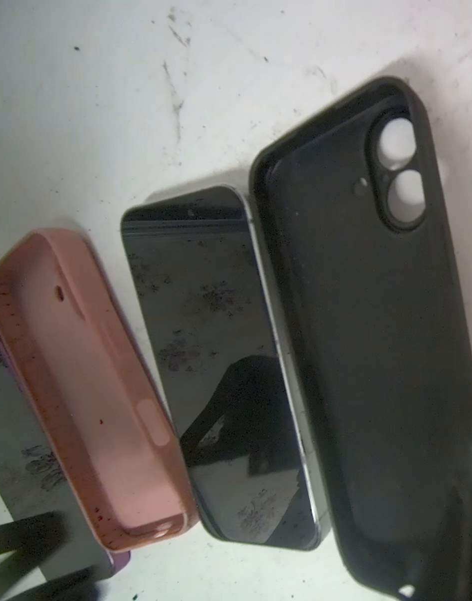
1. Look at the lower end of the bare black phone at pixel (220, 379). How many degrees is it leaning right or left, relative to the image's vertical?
13 deg right.
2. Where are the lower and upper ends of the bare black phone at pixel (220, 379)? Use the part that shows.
(266, 578) and (175, 186)
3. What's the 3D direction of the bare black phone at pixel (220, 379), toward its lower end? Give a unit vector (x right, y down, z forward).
(0.19, 0.98, 0.06)
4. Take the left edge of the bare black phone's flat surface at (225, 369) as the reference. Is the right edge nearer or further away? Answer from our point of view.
Nearer.
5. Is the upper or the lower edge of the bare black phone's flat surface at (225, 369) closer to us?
Upper.
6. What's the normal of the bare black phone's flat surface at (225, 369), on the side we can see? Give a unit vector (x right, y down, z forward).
(-0.75, 0.18, -0.63)
